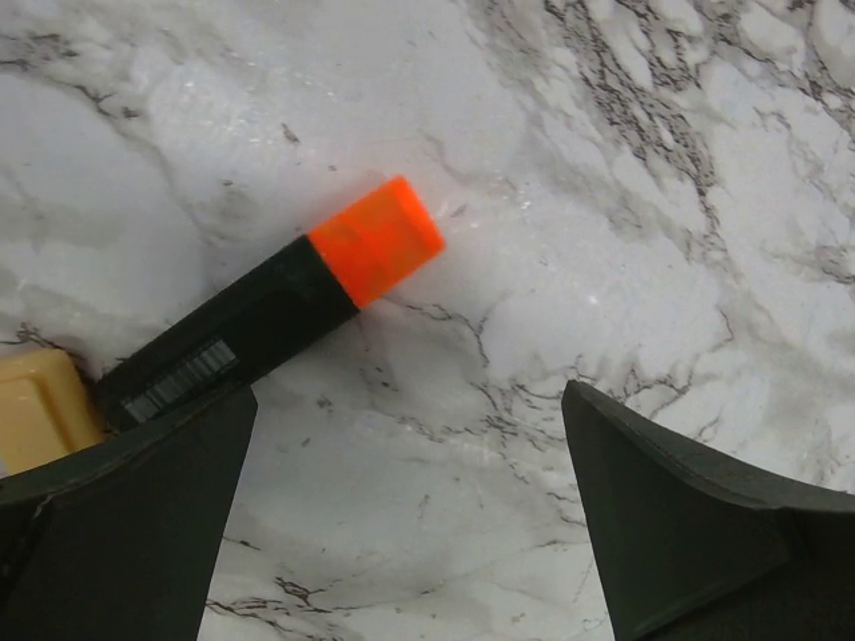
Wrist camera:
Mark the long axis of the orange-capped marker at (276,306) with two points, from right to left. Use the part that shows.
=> (425,210) and (106,418)
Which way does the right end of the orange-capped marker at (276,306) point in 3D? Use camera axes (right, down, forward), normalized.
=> [0.82, -0.56, 0.12]
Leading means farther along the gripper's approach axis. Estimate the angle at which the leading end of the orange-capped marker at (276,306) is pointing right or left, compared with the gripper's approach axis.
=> 59 degrees right
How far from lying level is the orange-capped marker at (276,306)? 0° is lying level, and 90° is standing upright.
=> 0 degrees
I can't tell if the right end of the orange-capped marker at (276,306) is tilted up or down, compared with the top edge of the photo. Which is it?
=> up
